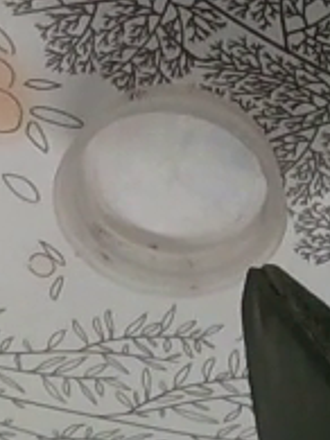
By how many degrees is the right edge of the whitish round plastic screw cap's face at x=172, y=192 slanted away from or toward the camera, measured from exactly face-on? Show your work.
Normal (right, down, forward): x=-0.12, y=0.59, z=-0.80
Result: Toward the camera by 8 degrees.
